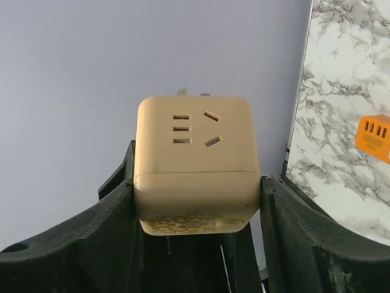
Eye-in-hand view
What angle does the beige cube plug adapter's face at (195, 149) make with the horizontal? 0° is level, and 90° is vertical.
81°

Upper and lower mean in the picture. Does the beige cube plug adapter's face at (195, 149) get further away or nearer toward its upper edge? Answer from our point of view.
Further away

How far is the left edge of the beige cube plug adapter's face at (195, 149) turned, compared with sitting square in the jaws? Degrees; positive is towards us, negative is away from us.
7

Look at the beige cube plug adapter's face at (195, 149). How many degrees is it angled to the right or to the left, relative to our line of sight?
Right by 3°

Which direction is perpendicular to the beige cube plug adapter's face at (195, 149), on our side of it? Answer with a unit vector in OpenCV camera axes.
[0.04, -0.47, -0.88]

